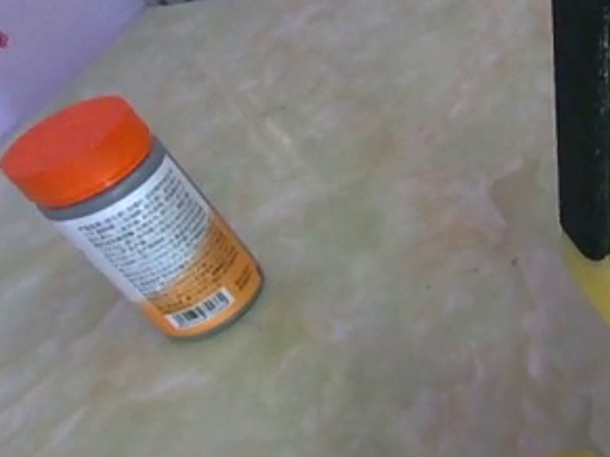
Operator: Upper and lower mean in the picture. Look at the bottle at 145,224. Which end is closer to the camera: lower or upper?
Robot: Upper.
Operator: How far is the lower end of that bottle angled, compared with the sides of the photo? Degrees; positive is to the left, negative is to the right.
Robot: -40
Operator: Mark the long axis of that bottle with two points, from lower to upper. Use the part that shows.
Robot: 228,324 and 53,114
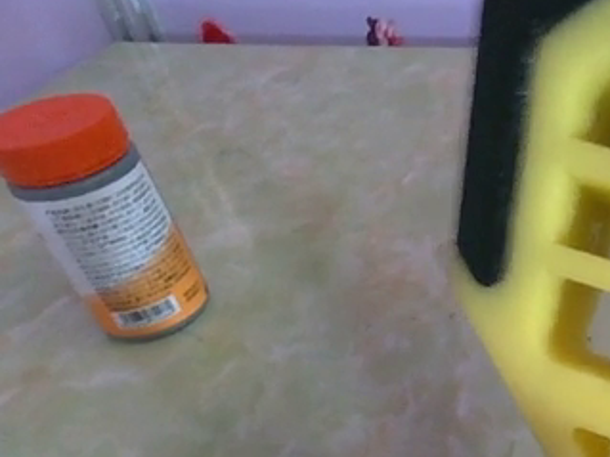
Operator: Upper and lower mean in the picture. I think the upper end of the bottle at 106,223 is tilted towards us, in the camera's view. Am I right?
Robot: Yes.
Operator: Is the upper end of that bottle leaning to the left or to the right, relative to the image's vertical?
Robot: Left.
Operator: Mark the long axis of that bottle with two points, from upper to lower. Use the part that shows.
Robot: 36,100 and 168,333
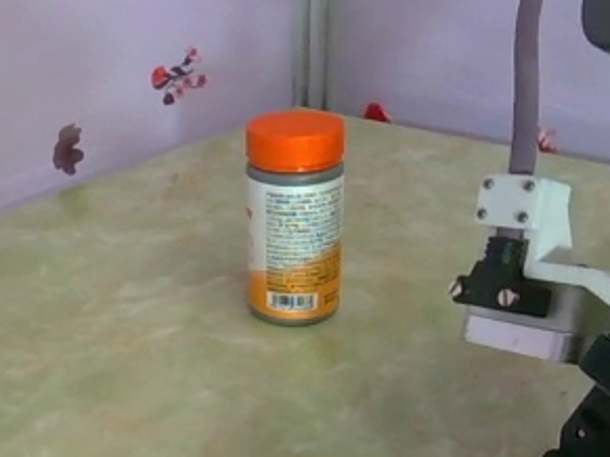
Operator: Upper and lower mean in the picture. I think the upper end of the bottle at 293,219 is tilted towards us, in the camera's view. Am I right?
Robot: Yes.
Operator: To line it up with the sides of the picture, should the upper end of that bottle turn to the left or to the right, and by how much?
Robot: Turn it 2° left.
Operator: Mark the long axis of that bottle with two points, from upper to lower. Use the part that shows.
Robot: 297,109 and 288,324
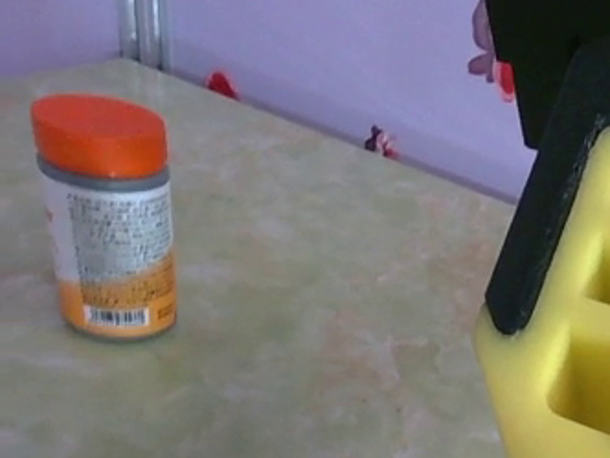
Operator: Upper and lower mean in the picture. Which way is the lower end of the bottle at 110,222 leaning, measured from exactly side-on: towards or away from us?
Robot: Away.
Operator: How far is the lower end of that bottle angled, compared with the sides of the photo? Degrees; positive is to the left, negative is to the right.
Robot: -9
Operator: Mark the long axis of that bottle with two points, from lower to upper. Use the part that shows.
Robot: 128,340 and 89,94
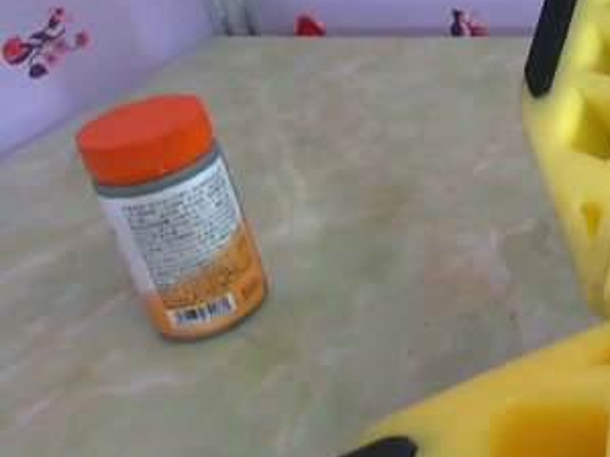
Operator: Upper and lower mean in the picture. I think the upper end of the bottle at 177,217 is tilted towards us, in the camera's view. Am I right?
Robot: Yes.
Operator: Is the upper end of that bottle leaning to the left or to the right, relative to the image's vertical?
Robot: Left.
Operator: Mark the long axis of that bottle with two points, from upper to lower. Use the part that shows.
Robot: 136,102 and 218,332
